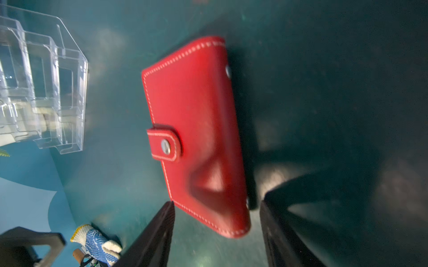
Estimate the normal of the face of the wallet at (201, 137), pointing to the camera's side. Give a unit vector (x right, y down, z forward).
x=-0.60, y=0.23, z=-0.76
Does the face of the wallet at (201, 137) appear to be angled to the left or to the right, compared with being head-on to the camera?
left
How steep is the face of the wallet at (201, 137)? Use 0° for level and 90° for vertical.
4°
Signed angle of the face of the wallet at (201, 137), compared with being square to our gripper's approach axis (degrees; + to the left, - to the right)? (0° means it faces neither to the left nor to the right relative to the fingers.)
37
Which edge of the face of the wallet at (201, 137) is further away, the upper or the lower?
lower
